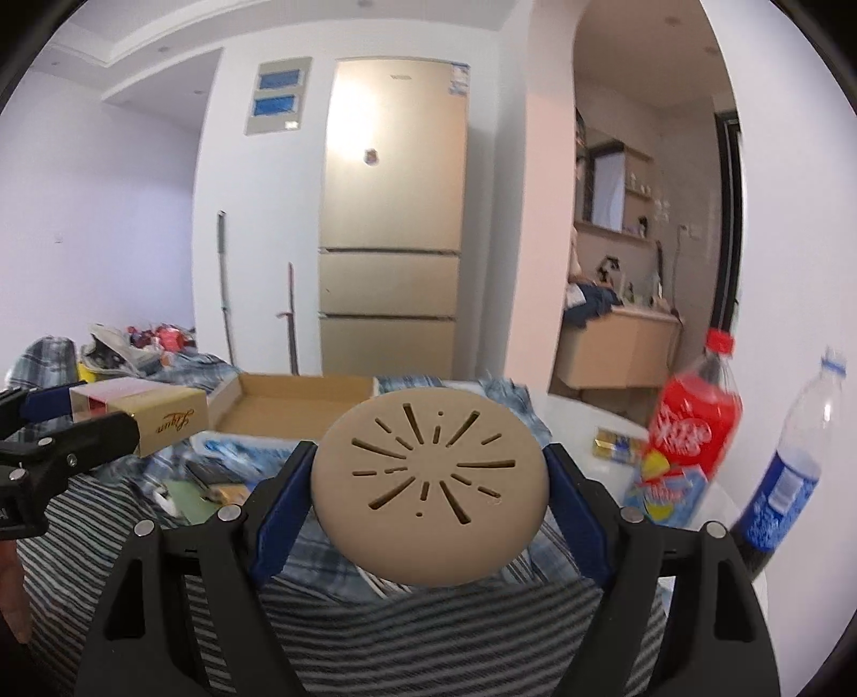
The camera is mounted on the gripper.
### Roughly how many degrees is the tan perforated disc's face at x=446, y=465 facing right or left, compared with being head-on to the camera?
Right by 5°.

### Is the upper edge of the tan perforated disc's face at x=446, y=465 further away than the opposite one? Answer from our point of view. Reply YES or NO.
YES

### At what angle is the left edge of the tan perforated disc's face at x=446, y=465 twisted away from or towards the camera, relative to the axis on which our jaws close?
Towards by 1°.

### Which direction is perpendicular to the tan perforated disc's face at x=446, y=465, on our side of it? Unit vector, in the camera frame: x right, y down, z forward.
x=0.02, y=-0.83, z=-0.56

